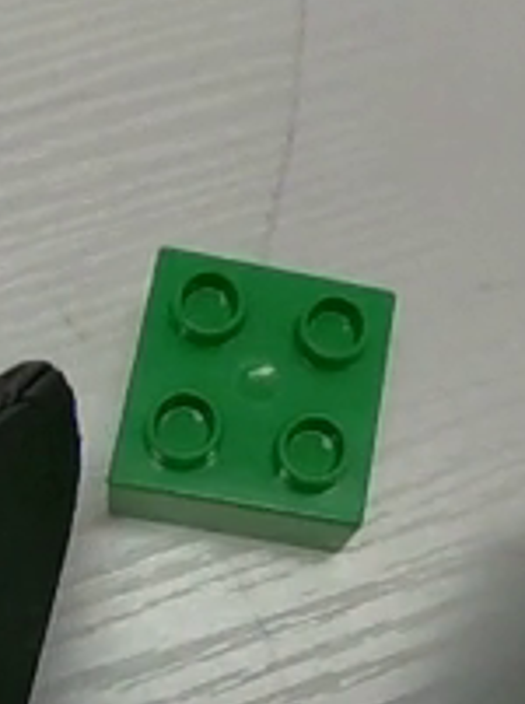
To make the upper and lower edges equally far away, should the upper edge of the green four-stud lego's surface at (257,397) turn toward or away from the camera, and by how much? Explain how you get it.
Normal (right, down, forward): (0.12, -0.27, -0.96)
Result: turn it toward the camera by 14 degrees
